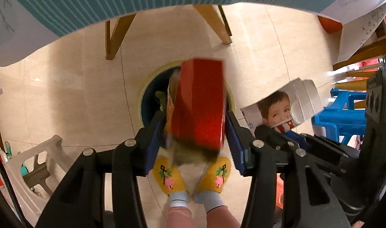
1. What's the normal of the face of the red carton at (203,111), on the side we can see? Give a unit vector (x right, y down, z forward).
[-0.12, -0.02, -0.99]
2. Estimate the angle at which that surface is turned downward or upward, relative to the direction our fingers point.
up by 30°
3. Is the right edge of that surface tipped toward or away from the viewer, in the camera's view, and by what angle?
toward by 3°
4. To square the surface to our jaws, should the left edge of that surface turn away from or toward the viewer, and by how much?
turn it toward the viewer by 8°
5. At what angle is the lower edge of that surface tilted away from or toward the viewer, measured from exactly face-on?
toward by 2°
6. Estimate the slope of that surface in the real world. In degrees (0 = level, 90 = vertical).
15°
